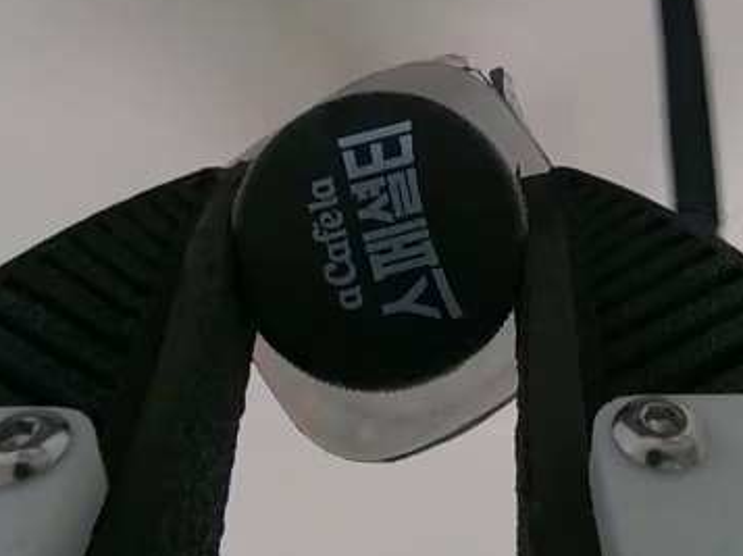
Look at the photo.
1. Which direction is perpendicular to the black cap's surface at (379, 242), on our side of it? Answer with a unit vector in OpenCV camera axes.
(-0.15, 0.14, -0.98)
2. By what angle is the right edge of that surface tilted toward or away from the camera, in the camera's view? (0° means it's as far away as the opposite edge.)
8° toward
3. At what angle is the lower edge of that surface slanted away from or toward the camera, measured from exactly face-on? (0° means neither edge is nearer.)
6° away
